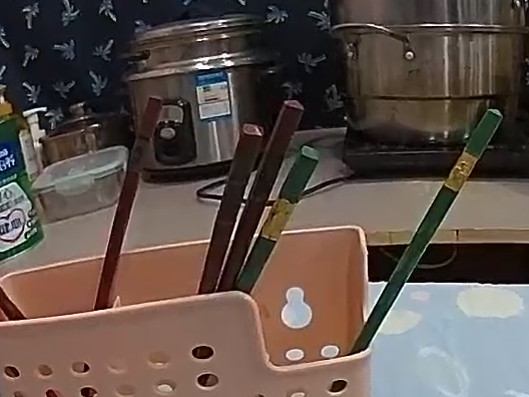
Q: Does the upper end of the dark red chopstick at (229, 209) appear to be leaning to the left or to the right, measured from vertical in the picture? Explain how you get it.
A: Ends: upper (254, 125); lower (206, 294)
Result: To the right
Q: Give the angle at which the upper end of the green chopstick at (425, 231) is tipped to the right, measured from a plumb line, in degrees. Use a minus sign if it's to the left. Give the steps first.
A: Ends: upper (497, 110); lower (355, 355)
Axis, lower to upper (right, down, forward): [0.40, -0.89, -0.23]
Up: [-0.11, -0.96, -0.27]
Result: 29
